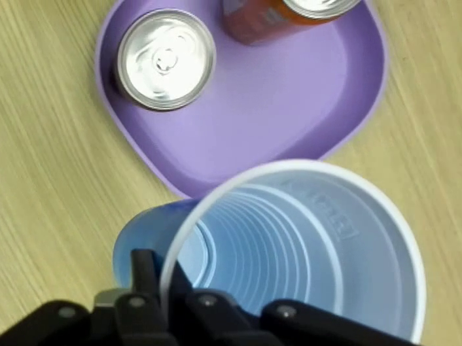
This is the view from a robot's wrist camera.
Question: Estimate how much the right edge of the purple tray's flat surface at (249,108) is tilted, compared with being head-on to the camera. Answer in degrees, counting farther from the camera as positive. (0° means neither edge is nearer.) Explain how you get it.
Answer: Normal (right, down, forward): (0.27, 0.12, -0.95)
Result: 18

